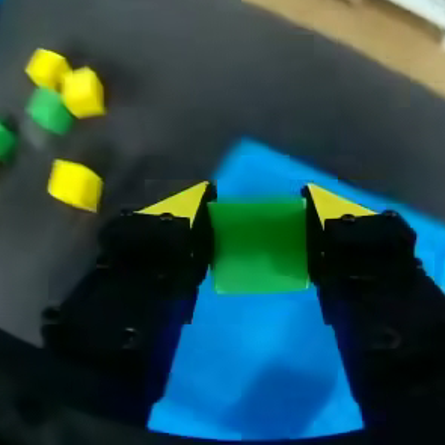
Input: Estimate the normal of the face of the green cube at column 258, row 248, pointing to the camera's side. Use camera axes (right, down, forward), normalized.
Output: (-0.12, 0.26, -0.96)
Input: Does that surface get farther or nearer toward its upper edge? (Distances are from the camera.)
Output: nearer
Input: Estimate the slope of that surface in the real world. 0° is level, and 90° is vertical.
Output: 23°
